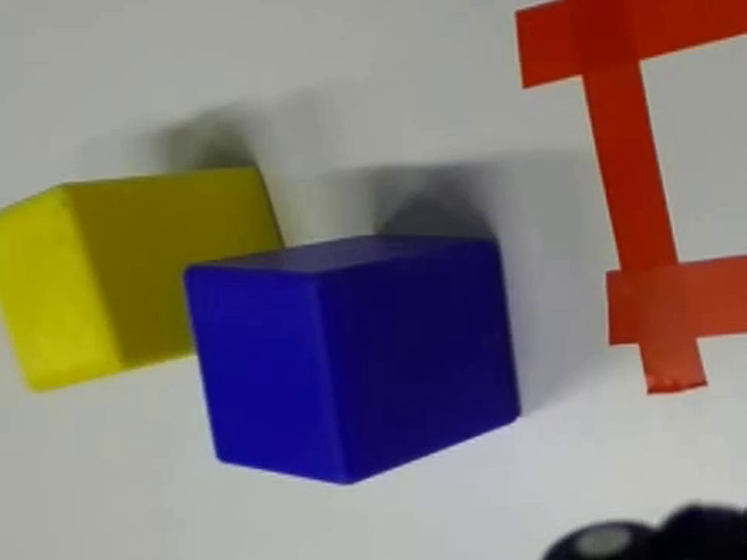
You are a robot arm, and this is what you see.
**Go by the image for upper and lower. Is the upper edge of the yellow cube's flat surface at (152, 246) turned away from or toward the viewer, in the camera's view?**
Away

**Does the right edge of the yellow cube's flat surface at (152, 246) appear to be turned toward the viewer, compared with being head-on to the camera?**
No

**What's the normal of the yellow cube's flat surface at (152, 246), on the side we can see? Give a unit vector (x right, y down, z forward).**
[0.53, -0.21, -0.82]

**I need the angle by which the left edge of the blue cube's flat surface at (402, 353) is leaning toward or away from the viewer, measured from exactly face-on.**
Toward by 36 deg

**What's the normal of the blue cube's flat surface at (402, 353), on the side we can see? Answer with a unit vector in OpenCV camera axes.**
[0.57, 0.02, -0.82]

